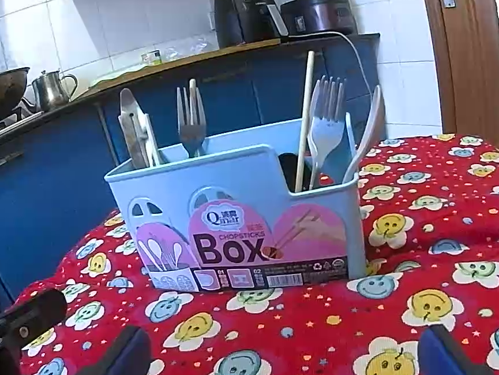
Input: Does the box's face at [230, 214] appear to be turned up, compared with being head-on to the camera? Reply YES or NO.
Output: NO
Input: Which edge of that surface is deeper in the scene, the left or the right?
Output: the left edge
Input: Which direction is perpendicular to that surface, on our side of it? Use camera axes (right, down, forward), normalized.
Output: [-0.24, 0.39, -0.89]
